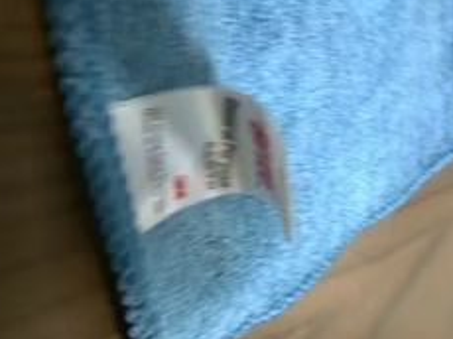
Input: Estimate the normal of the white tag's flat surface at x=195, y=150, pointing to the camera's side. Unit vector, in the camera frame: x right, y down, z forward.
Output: [0.71, 0.15, -0.69]
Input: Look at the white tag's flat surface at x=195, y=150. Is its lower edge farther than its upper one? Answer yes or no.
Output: yes
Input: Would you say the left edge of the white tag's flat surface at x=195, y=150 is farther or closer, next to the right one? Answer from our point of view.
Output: closer
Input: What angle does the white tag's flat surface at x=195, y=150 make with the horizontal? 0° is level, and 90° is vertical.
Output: 5 deg
